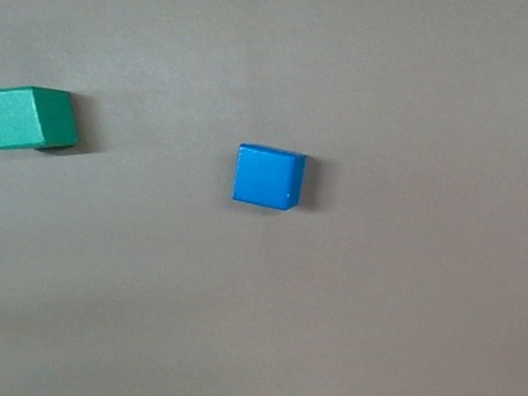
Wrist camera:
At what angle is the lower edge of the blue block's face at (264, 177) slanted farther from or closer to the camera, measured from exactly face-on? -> farther by 3 degrees
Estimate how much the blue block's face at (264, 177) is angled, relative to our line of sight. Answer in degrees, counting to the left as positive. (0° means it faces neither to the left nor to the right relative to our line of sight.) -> 19
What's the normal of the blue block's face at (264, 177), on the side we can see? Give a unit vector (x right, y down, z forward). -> (-0.32, 0.09, -0.94)
